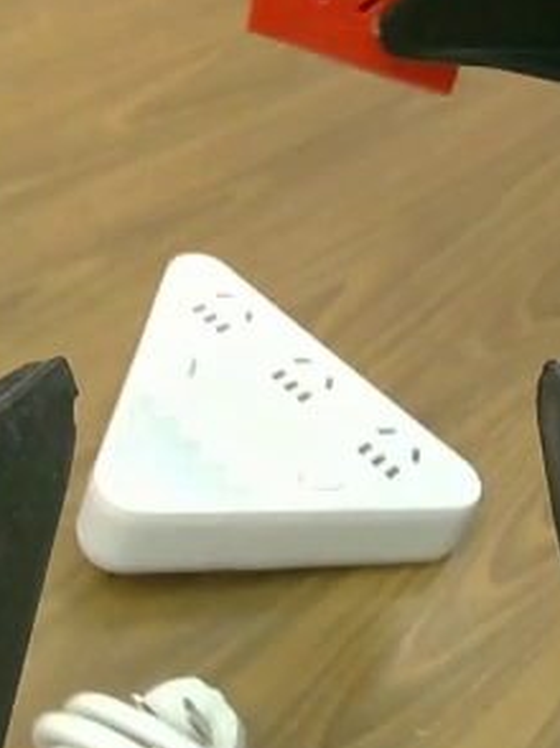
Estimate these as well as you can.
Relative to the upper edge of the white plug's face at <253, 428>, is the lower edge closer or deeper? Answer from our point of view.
closer

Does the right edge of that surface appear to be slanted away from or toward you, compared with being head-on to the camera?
away from me

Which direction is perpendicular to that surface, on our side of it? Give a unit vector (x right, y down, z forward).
x=0.27, y=-0.70, z=-0.66

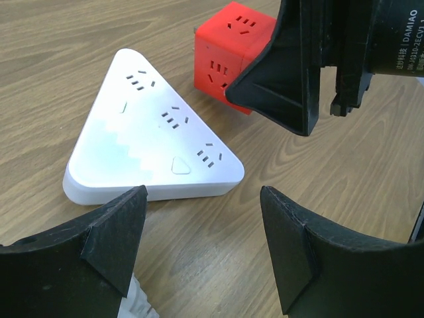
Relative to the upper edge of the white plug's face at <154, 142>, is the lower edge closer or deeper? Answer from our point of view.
closer

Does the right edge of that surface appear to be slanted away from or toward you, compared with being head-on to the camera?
away from me

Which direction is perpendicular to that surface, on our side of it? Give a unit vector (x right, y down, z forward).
x=0.48, y=-0.47, z=-0.75

